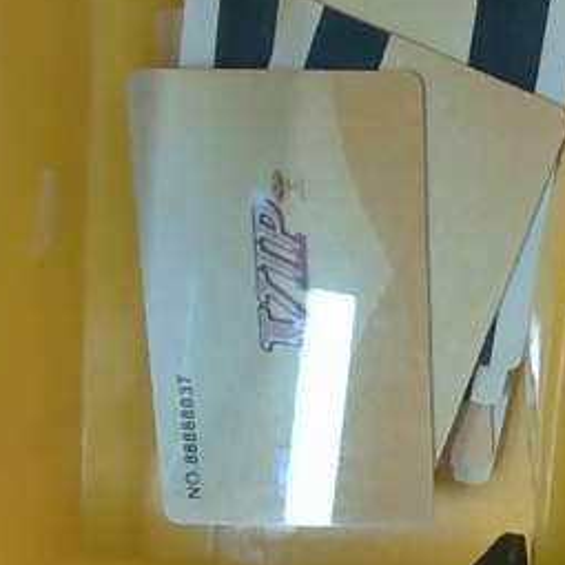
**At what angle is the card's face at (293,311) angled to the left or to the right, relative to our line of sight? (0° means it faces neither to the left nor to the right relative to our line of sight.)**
13 deg to the left

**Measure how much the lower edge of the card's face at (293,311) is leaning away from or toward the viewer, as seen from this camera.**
7 deg away from the viewer

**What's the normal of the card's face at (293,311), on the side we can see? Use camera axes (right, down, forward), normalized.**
(-0.23, 0.08, -0.97)

